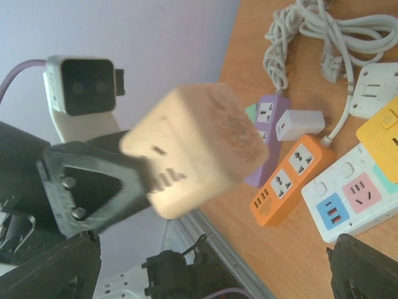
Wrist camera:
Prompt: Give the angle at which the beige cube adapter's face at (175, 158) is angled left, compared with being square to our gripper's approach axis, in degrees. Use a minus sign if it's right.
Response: 30

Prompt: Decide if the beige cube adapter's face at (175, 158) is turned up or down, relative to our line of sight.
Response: down

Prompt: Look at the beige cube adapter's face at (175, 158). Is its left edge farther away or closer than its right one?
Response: farther away

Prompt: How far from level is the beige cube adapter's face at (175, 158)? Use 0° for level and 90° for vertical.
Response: 37 degrees

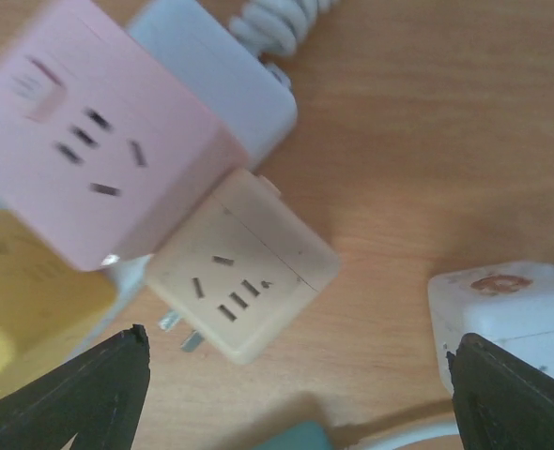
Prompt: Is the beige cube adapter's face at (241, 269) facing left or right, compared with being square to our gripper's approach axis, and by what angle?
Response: 2 degrees right

